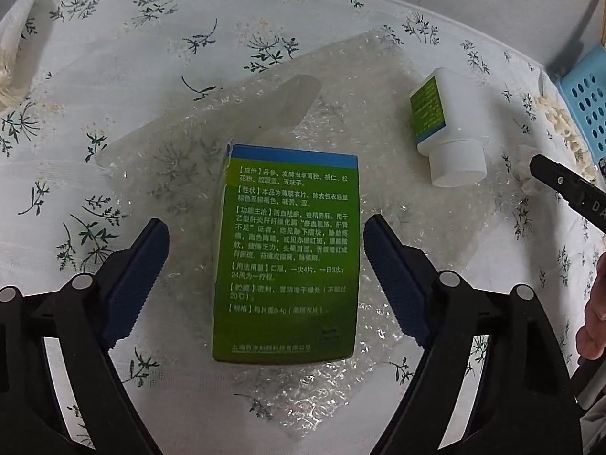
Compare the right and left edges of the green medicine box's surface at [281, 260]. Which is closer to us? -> left
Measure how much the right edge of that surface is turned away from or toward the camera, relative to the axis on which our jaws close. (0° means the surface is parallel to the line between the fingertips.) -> away by 7 degrees
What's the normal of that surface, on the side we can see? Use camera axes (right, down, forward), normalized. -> [0.26, -0.13, -0.96]
